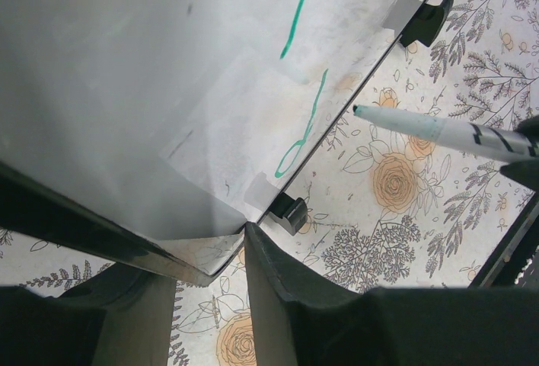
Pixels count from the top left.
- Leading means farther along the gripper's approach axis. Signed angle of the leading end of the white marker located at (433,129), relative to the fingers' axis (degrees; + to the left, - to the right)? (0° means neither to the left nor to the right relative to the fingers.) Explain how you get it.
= Ends: left (352,109); right (538,155)
Axis, right to left (right, down, forward): (-0.87, -0.35, 0.36)
Fingers: (-0.10, -0.76, 0.64)
Result: 54
